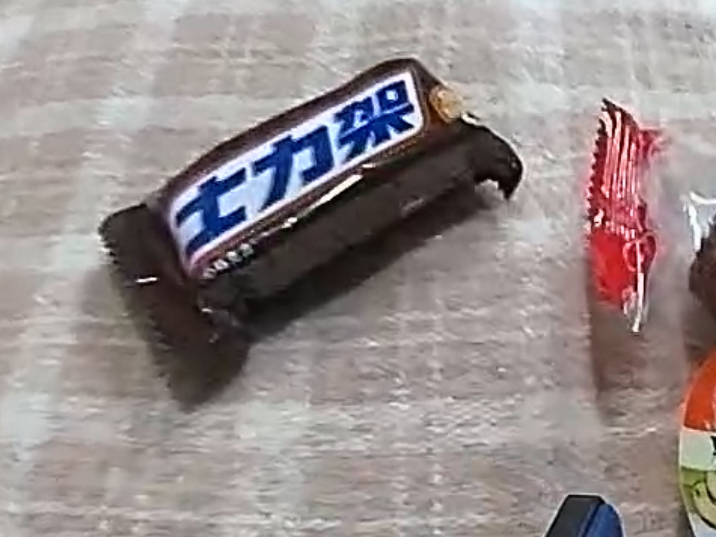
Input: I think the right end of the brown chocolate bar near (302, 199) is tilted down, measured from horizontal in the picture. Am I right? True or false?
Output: false
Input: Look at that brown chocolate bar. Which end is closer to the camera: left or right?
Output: left
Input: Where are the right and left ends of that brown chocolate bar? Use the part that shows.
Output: (481, 91) and (131, 316)
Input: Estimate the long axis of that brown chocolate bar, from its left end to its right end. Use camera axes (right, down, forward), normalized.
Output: (0.83, -0.53, 0.18)
